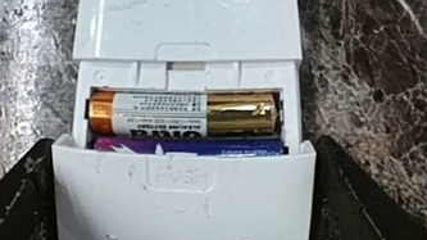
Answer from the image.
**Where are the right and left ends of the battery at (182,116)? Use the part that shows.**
(277,114) and (87,112)

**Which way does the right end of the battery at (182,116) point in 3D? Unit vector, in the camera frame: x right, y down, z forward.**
(1.00, 0.00, 0.03)

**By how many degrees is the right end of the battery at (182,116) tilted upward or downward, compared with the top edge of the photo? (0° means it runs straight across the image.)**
down by 1°

